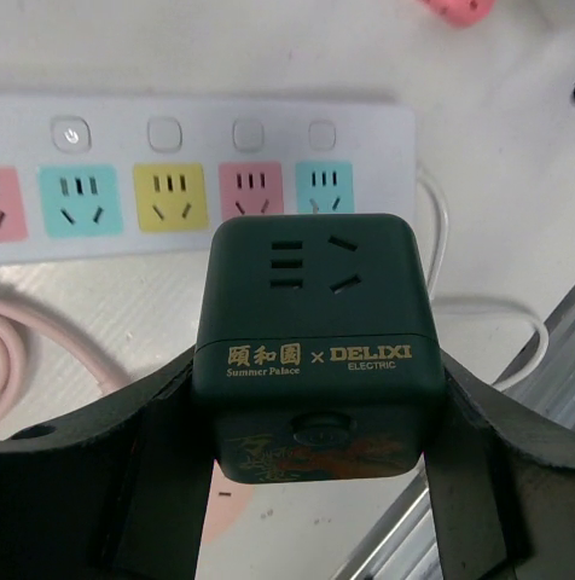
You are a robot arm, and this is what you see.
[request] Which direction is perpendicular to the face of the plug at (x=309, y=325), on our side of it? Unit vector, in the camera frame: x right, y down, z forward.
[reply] x=-0.08, y=-0.62, z=-0.78
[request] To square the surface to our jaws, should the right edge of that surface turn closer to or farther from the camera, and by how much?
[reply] turn it closer to the camera by 1 deg
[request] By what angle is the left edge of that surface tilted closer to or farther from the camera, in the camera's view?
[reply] farther by 3 deg
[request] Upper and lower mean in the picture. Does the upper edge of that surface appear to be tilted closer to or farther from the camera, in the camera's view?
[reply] farther
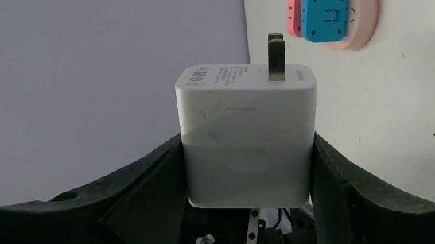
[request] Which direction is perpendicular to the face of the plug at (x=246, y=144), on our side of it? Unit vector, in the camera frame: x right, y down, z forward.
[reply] x=-0.13, y=0.45, z=-0.88
